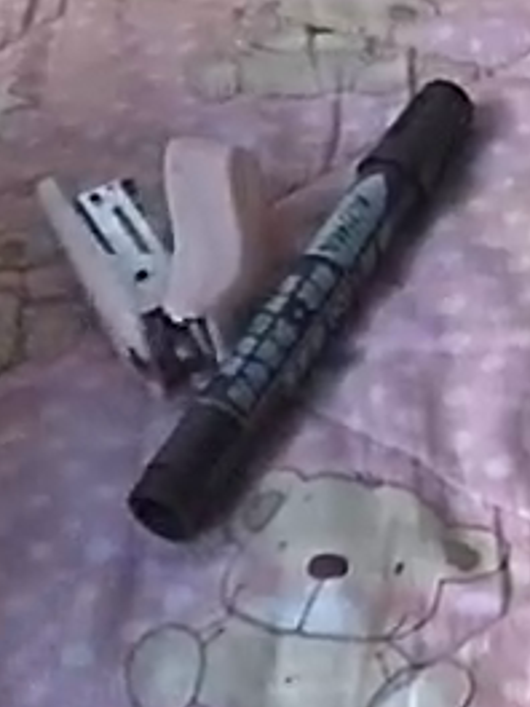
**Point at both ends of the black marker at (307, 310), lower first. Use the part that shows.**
(154, 535) and (456, 85)

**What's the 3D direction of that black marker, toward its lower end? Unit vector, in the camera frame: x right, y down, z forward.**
(-0.46, 0.66, -0.59)

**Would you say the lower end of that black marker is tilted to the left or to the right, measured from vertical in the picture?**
left

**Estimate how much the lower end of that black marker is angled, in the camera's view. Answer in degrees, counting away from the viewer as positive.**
-39

